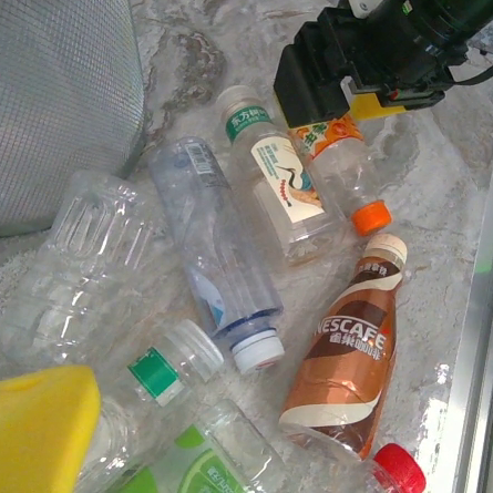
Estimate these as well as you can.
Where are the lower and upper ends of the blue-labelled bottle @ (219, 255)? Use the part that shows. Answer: (262, 368) and (176, 141)
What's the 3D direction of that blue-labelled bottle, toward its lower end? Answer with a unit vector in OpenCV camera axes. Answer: [0.35, 0.83, -0.43]
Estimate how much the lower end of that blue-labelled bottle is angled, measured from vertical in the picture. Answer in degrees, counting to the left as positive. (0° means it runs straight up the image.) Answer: -21
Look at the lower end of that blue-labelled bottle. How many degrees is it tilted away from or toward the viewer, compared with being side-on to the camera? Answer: Toward by 28 degrees.
